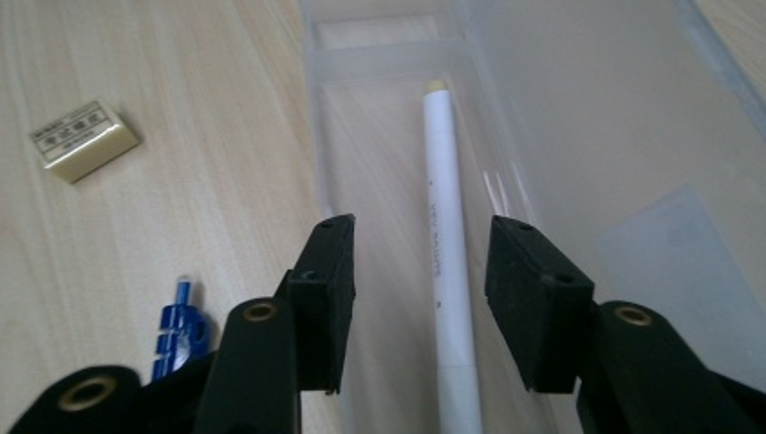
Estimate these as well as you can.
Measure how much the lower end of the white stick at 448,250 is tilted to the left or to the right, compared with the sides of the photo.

4° right

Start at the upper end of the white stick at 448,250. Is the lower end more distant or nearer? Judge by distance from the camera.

nearer

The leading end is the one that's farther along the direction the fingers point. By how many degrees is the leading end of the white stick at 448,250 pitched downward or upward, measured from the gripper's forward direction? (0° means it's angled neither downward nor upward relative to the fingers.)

48° up

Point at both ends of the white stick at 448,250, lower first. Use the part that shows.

459,433 and 437,81

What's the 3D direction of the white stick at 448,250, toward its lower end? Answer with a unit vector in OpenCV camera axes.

[-0.01, 0.91, -0.41]

